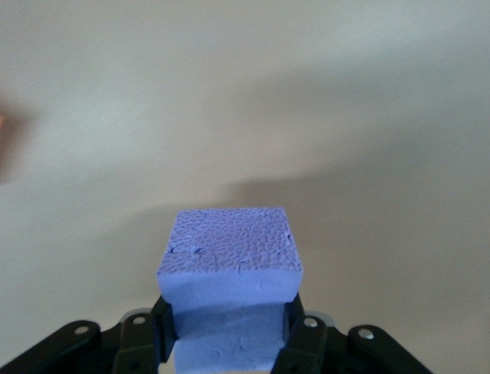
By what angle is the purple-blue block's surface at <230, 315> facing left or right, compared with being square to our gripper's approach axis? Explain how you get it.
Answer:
Normal (right, down, forward): x=0.03, y=0.36, z=-0.93
Fingers: x=0.02, y=-0.08, z=1.00
Result: right by 3 degrees
